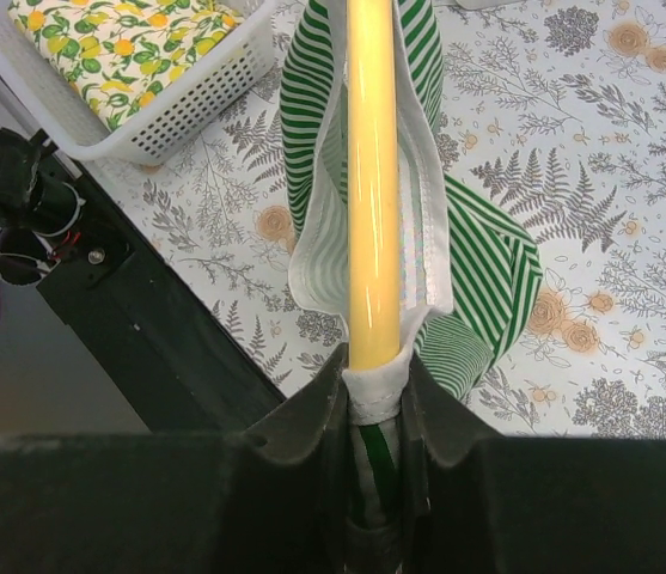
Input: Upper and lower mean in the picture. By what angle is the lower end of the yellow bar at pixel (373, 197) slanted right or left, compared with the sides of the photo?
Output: Right by 1°.
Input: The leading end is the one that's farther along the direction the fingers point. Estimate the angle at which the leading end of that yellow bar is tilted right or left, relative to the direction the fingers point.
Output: Left by 2°.
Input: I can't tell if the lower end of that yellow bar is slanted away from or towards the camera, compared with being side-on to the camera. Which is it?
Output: Towards.
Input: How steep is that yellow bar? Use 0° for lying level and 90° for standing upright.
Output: 5°.
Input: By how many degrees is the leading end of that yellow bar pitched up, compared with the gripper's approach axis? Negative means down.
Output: 33
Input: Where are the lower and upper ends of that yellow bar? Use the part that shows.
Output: (377, 368) and (369, 0)
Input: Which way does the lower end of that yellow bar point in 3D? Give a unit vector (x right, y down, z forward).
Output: [0.01, 0.99, -0.13]
